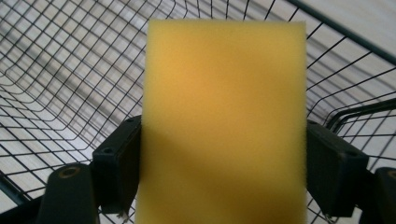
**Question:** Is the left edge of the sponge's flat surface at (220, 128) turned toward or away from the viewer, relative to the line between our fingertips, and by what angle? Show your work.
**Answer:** Normal (right, down, forward): [-0.02, -0.05, -1.00]
Line between the fingertips: [1.00, 0.01, 0.01]
Result: away by 1°

